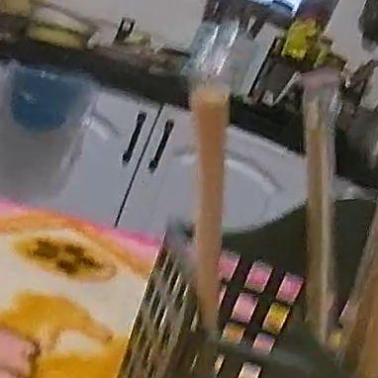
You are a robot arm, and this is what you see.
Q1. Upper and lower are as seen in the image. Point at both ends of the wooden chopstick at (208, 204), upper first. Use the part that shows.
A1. (211, 82) and (205, 328)

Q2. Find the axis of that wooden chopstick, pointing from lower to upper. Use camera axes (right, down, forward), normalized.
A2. x=0.00, y=-0.85, z=-0.53

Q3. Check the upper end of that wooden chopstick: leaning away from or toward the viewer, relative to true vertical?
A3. toward the viewer

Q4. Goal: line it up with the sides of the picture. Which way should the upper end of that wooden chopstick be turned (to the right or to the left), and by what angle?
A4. turn it 1 deg to the left

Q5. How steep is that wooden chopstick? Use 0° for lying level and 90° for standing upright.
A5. 60 deg

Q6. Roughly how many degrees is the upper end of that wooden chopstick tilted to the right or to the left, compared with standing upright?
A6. 19 deg to the left

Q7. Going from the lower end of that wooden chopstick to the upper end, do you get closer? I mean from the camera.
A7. yep

